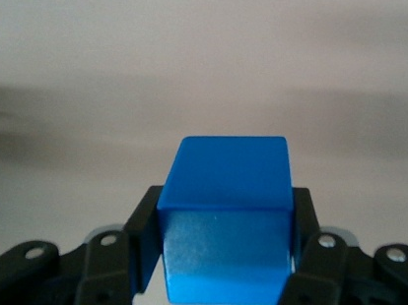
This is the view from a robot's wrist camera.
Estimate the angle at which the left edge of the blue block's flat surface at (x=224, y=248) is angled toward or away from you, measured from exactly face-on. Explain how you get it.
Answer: Normal (right, down, forward): [-0.14, 0.39, -0.91]
Result: 6 degrees away.
